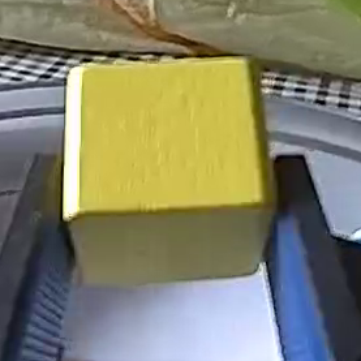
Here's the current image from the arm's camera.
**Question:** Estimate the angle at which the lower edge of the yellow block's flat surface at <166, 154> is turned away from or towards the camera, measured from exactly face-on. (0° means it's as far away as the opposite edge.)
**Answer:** 25 degrees towards

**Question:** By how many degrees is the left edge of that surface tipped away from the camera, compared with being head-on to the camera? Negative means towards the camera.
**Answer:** 2

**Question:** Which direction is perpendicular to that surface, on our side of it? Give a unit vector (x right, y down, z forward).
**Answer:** [-0.02, -0.39, -0.92]

